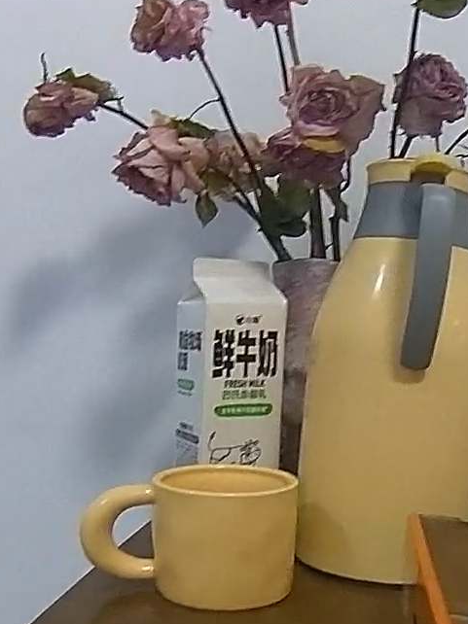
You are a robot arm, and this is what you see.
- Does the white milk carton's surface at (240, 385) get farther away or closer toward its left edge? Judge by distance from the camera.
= closer
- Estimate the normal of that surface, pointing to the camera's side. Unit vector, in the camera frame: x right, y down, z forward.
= [0.34, -0.02, -0.94]
